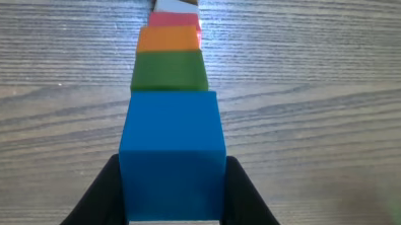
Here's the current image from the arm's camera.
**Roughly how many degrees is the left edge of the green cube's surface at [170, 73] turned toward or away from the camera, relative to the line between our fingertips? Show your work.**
Normal (right, down, forward): x=-0.04, y=-0.68, z=-0.73
Line between the fingertips: x=1.00, y=0.02, z=0.06
Result: 5° away

